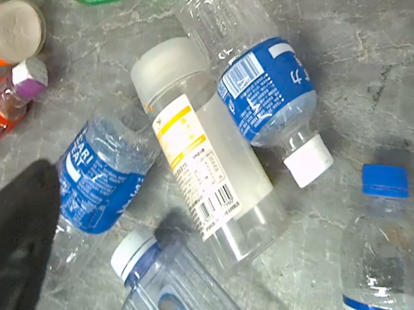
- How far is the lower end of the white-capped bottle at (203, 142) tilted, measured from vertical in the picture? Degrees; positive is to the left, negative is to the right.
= -25
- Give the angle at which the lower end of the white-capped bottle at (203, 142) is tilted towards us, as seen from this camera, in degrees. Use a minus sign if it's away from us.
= 11
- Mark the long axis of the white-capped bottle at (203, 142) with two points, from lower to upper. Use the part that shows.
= (257, 255) and (156, 45)
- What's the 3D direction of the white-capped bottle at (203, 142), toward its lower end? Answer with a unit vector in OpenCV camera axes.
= x=0.49, y=0.86, z=-0.15
